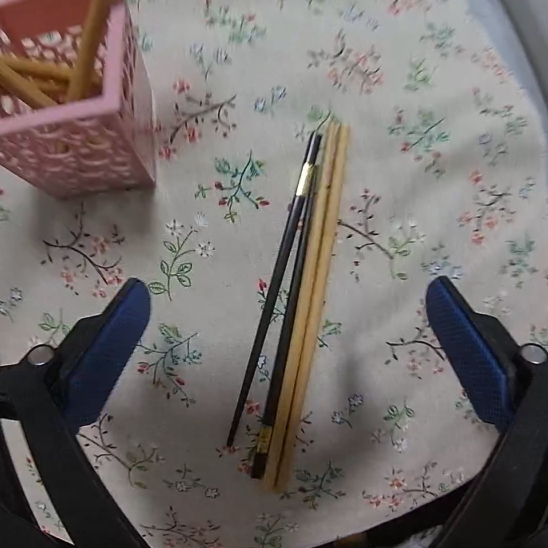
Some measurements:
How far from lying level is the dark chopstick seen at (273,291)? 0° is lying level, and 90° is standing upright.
2 degrees
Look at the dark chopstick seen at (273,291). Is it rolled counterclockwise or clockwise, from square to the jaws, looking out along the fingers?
CW
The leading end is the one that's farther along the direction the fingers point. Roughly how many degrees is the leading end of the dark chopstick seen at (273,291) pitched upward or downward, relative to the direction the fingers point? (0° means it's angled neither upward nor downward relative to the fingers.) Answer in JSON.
{"direction": "up", "degrees": 59}
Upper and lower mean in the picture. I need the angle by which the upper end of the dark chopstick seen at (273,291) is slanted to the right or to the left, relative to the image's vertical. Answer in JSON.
{"direction": "right", "degrees": 16}
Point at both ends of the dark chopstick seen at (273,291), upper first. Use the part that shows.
(317,132) and (228,446)
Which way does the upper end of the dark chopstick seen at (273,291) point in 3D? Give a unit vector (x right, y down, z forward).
[0.27, -0.96, 0.01]
